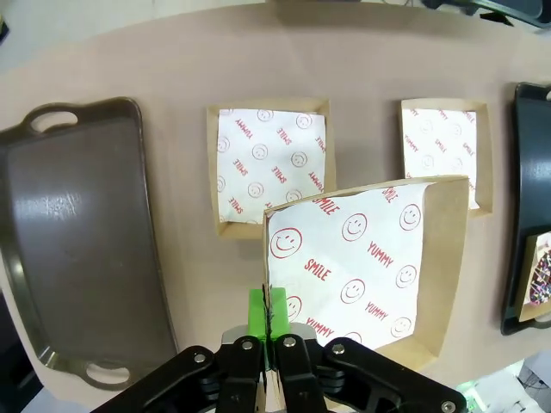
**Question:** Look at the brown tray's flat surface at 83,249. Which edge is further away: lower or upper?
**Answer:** Lower

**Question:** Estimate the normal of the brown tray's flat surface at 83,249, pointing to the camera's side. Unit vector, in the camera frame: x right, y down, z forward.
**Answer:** x=0.00, y=0.17, z=-0.99

